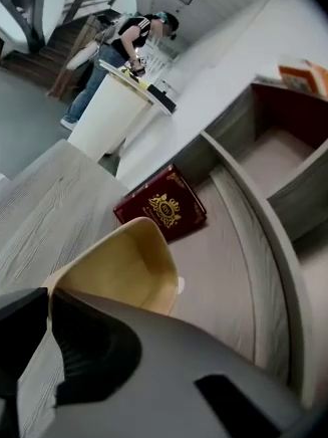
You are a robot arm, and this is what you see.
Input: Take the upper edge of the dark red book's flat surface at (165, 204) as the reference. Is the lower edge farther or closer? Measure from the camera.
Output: Farther.
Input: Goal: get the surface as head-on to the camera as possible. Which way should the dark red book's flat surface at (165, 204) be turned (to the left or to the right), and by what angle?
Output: Turn it to the right by 9°.
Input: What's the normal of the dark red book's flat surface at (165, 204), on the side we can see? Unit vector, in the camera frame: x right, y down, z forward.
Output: [-0.16, 0.39, -0.91]
